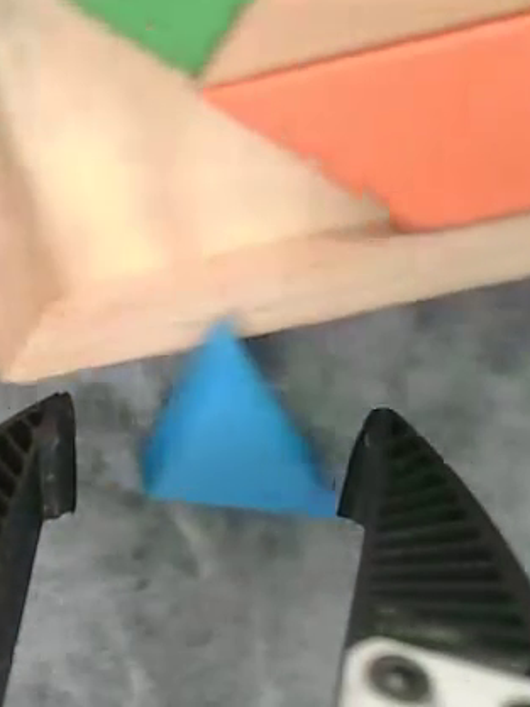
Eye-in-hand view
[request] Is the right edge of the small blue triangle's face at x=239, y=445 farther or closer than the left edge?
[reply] farther
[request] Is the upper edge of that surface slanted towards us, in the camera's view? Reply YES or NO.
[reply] YES
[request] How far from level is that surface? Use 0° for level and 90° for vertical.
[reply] 0°
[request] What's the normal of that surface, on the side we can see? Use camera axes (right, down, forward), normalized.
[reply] (0.25, 0.49, -0.83)
